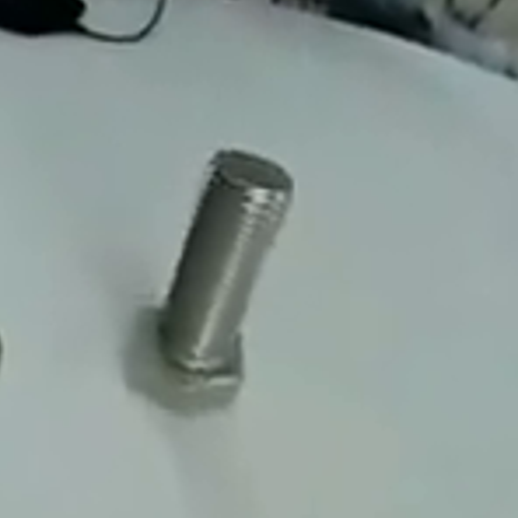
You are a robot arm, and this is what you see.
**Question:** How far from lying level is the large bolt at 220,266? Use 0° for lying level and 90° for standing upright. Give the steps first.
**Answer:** Ends: upper 253,153; lower 184,380
Axis, lower to upper (right, down, forward): x=0.30, y=-0.80, z=-0.52
Up: x=0.32, y=-0.78, z=-0.53
Result: 88°

